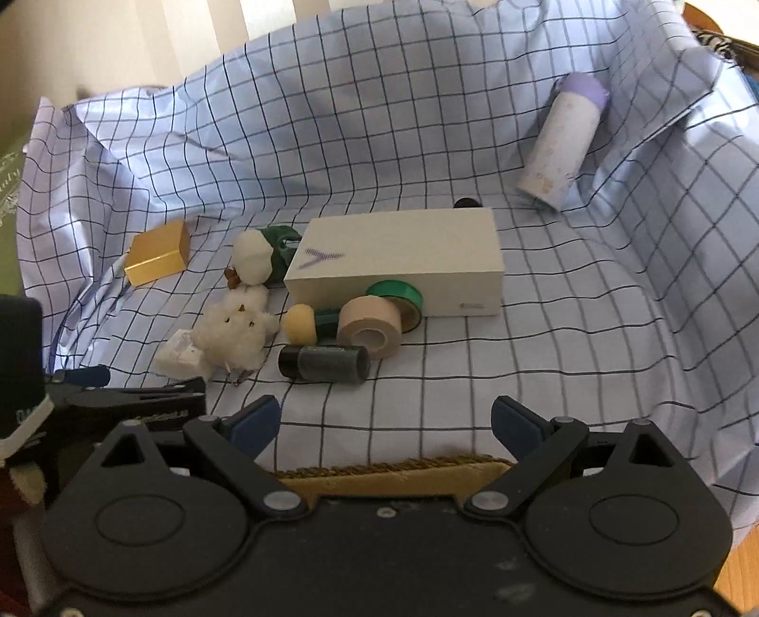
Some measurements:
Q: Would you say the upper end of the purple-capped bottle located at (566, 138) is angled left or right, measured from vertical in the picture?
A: right
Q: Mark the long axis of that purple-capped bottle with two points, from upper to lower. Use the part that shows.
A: (592, 75) and (537, 201)
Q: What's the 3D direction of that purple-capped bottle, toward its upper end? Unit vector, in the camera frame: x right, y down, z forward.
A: (0.42, -0.86, -0.29)
